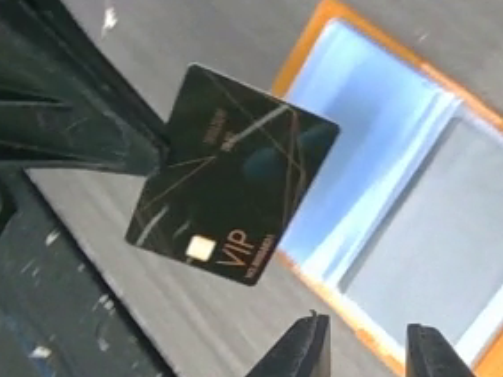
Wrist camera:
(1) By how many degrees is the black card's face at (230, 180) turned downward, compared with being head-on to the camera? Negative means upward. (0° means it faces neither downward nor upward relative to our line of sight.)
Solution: 24
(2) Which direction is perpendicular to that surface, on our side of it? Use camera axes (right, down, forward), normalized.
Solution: x=-0.08, y=0.41, z=-0.91
